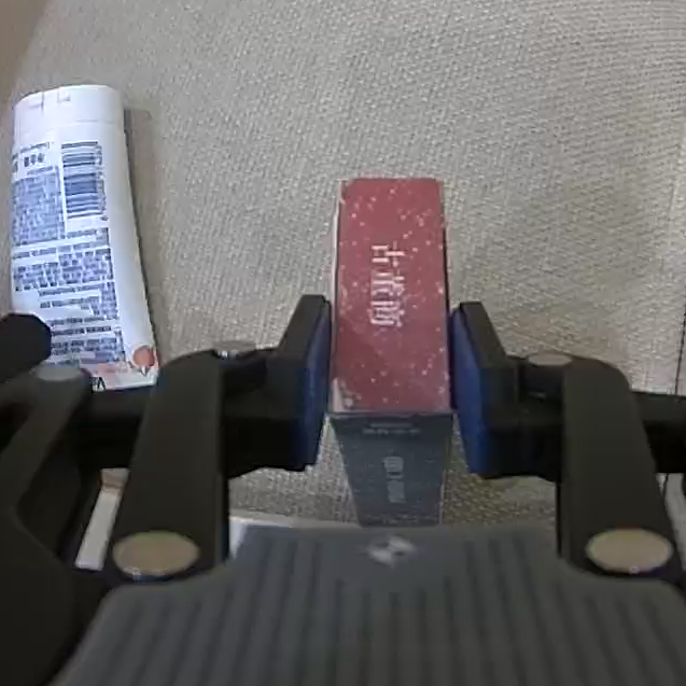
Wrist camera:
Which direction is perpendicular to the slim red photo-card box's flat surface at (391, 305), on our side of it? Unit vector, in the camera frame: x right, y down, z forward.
(-0.11, -0.38, -0.92)
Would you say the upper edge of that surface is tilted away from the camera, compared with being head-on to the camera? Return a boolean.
true
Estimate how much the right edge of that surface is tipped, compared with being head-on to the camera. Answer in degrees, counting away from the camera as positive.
-3
